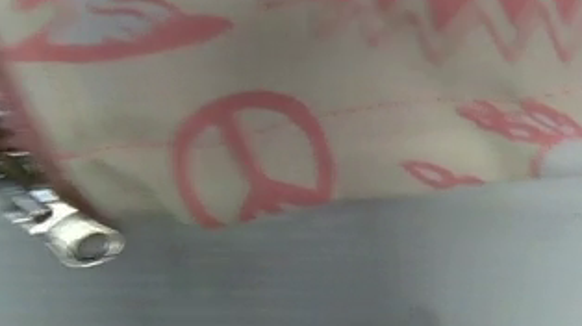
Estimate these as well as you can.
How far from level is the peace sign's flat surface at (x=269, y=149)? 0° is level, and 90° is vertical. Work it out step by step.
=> Normal (right, down, forward): x=0.06, y=0.36, z=-0.93
Up: x=0.06, y=0.34, z=-0.94
Result: 1 degree
